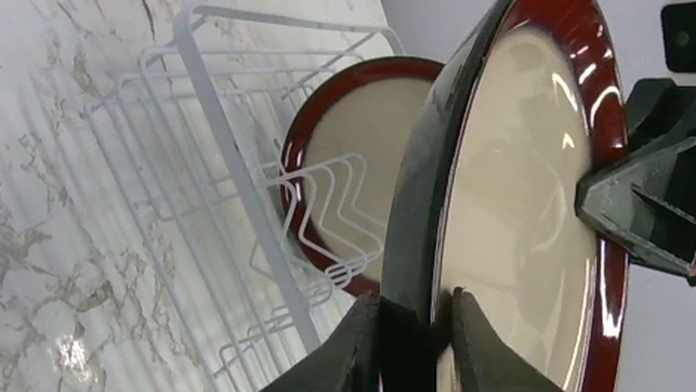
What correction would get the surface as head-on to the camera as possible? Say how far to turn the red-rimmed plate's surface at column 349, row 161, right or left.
turn it right by 13°

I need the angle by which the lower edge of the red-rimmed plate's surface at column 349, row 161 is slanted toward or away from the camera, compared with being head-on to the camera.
away from the camera by 6°

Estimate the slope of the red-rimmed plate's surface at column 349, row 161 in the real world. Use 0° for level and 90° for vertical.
78°

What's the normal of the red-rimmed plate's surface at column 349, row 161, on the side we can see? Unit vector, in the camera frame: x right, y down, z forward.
[-0.23, 0.15, -0.96]

